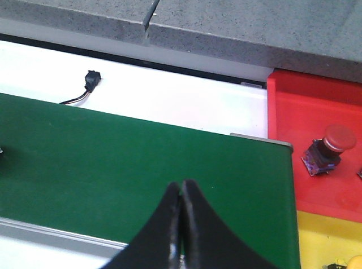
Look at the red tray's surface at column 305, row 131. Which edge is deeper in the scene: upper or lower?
upper
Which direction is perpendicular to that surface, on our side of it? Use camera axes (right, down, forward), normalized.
(0.06, -0.59, -0.81)
